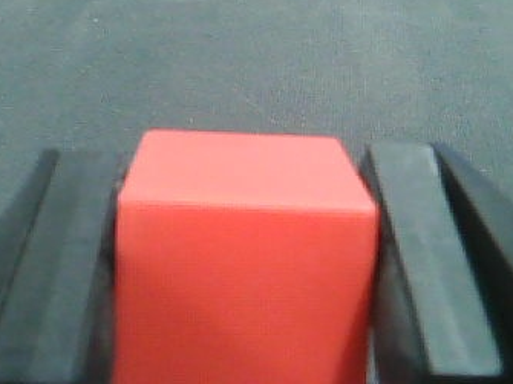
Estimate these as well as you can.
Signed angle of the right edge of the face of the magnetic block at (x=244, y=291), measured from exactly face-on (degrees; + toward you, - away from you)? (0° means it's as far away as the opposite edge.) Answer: -3
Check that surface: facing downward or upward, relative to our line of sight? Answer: Downward.
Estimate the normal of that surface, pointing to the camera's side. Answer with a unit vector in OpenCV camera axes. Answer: (0.06, 0.46, -0.88)
